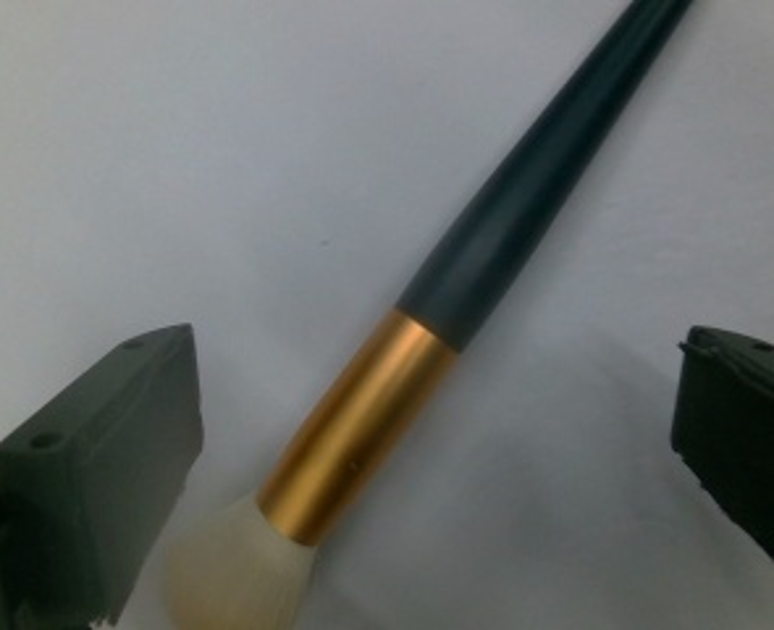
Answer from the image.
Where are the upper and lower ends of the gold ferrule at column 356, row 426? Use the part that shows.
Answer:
column 428, row 330 and column 278, row 528
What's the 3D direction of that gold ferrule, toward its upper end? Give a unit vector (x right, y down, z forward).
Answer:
x=0.61, y=-0.79, z=0.07
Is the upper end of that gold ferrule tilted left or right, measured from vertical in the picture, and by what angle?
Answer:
Right by 37°
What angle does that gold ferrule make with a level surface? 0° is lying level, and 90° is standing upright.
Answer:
7°
